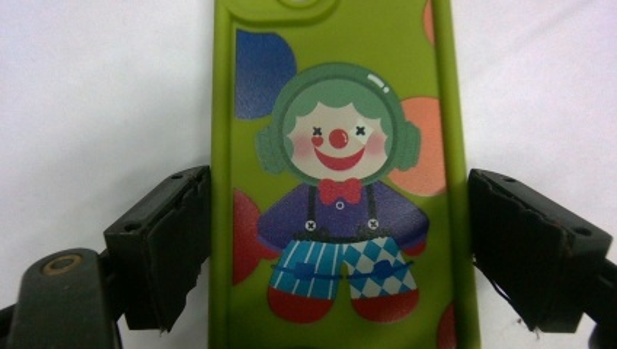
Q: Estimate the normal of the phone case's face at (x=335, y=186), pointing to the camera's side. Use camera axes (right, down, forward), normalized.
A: (-0.03, -0.12, -0.99)
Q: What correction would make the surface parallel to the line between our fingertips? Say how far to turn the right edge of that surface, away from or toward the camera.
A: Turn it 2 deg away from the camera.
